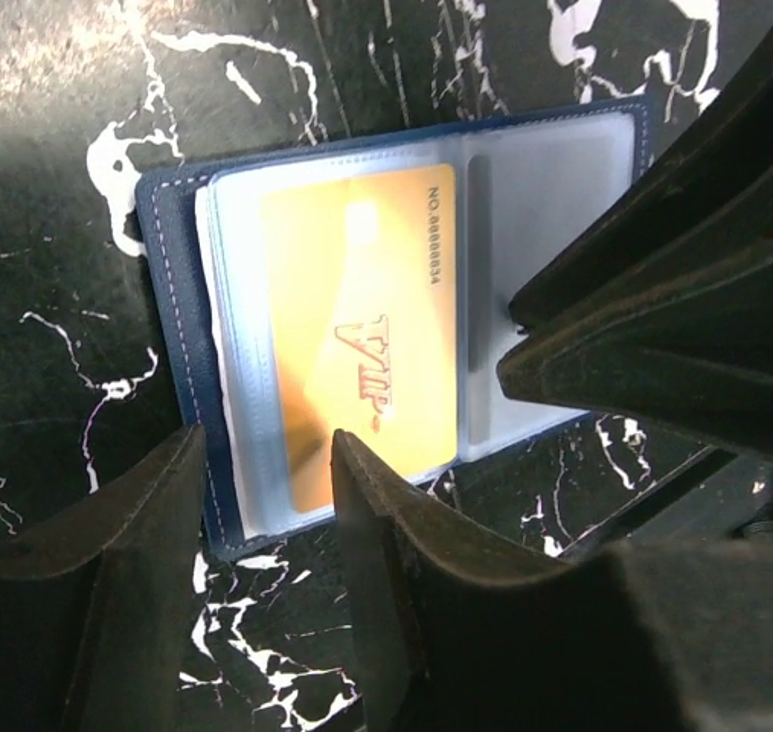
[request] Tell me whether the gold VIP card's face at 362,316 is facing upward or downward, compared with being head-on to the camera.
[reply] down
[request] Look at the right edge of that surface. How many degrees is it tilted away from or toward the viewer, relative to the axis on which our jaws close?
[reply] away by 21 degrees
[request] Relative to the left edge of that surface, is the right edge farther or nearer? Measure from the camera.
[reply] farther
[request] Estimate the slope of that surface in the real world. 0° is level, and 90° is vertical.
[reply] 1 degree
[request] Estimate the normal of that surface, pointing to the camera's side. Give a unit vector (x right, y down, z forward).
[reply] [0.51, 0.30, -0.80]
